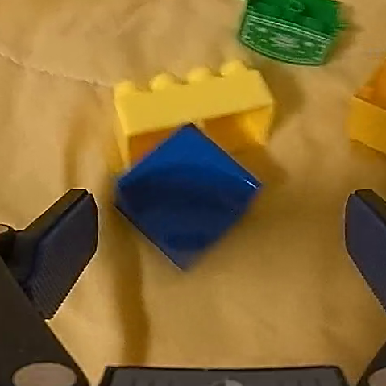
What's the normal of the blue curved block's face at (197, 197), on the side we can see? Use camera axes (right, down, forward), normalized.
[0.08, 0.05, -1.00]
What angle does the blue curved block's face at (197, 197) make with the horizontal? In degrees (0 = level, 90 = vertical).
31 degrees
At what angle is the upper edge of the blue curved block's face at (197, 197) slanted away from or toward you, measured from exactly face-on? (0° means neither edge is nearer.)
3 degrees toward
